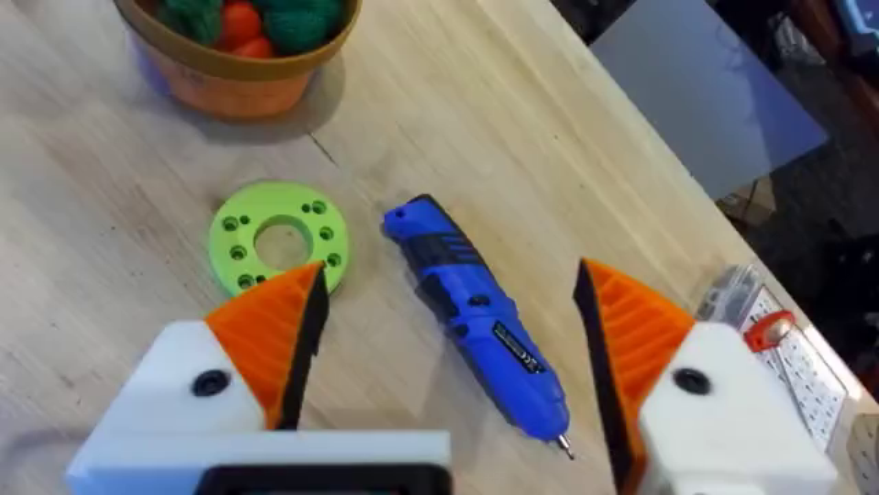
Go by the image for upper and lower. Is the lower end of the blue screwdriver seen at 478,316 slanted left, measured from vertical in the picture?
No.
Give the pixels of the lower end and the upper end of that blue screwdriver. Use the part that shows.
557,444 and 406,200
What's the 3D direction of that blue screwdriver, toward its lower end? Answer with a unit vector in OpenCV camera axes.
x=0.52, y=0.85, z=-0.07
